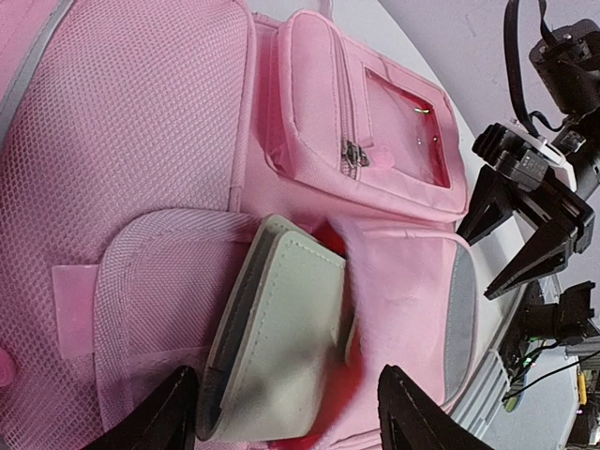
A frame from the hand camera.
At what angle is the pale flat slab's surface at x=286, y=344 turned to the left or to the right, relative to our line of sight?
41° to the right
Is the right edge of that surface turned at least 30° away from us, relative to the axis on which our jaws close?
yep
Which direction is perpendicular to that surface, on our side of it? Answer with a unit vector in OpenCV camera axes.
[0.67, -0.01, -0.74]
